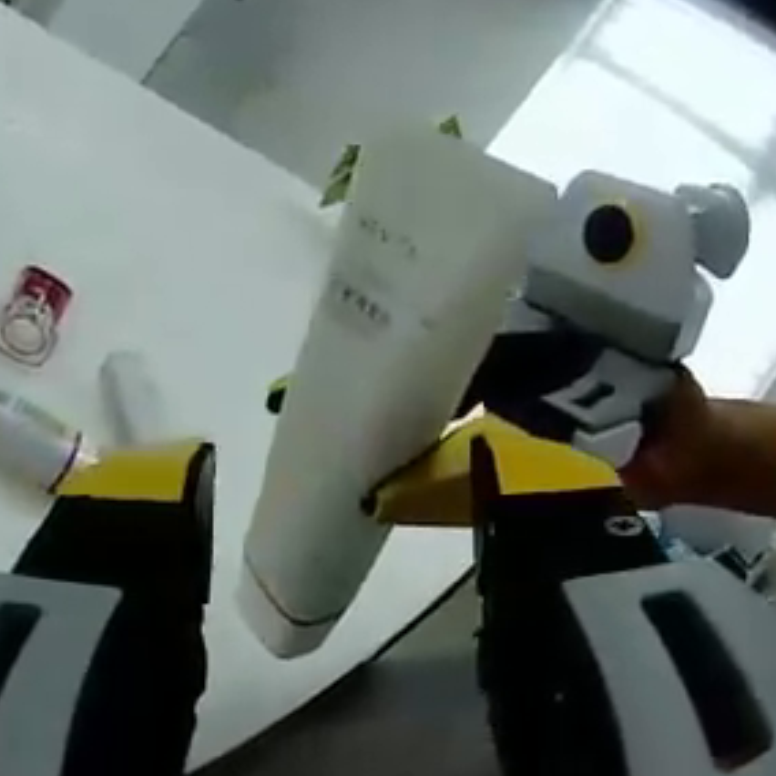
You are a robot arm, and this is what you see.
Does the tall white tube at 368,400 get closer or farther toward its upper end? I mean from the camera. closer
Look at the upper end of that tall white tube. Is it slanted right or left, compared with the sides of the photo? right
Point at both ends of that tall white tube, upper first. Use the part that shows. 468,143 and 251,645
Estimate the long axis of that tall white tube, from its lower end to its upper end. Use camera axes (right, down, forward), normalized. x=0.34, y=-0.81, z=-0.48
